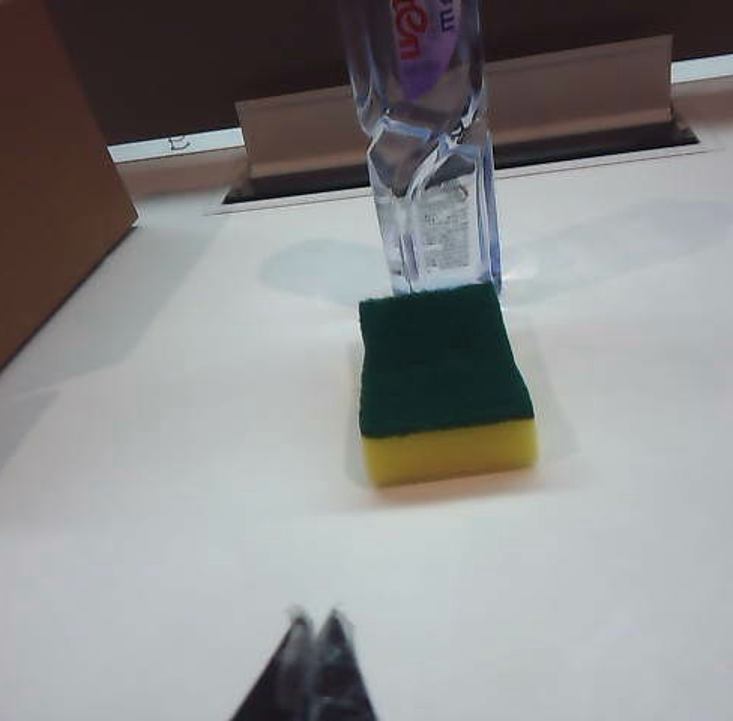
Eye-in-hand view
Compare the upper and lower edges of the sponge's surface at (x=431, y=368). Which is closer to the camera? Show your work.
Normal (right, down, forward): (-0.18, -0.78, -0.60)
Result: lower

